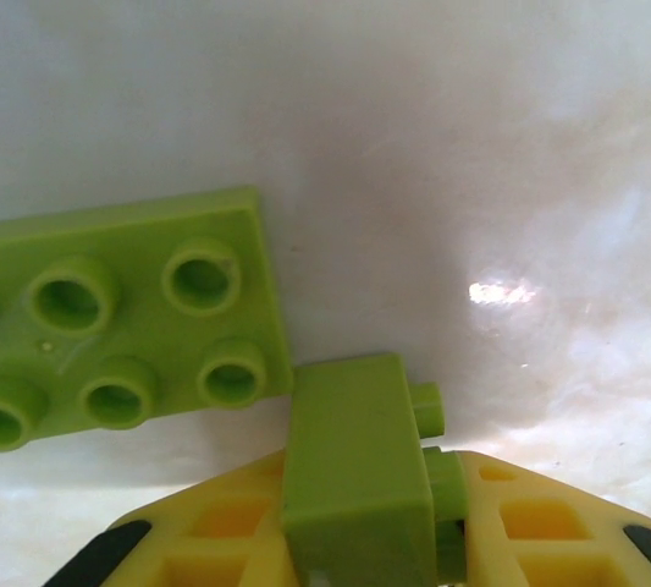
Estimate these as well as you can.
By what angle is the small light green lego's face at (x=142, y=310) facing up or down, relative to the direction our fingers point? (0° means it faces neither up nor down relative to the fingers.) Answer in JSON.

{"direction": "up", "degrees": 3}

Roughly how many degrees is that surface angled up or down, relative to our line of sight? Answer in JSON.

{"direction": "down", "degrees": 25}

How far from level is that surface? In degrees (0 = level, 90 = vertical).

6°

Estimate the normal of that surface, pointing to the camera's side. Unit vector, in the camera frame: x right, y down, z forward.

x=0.05, y=0.38, z=-0.93

